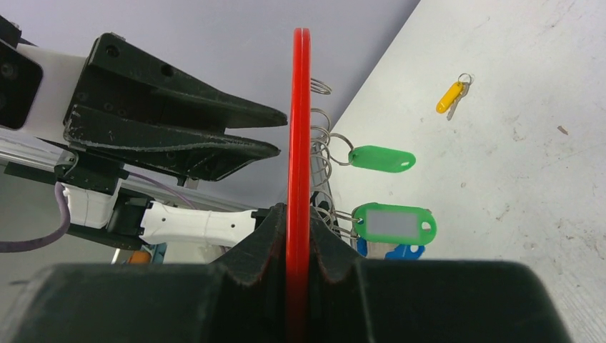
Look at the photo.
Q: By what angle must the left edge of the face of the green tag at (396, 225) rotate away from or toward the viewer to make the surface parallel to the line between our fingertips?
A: turn it 4° toward the viewer
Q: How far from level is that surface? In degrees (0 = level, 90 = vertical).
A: 63°
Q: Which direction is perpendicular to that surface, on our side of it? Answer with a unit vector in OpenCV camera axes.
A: (-0.05, -0.09, -0.99)
